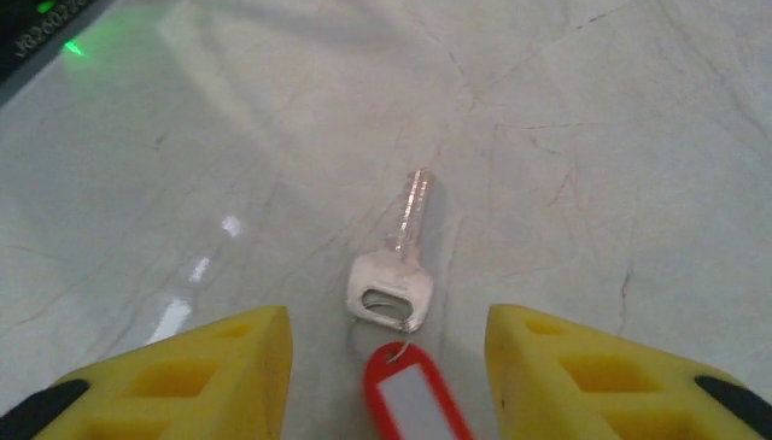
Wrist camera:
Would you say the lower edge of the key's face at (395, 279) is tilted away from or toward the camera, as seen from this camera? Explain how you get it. Normal (right, down, forward): x=0.06, y=-0.42, z=-0.91
Result: Toward
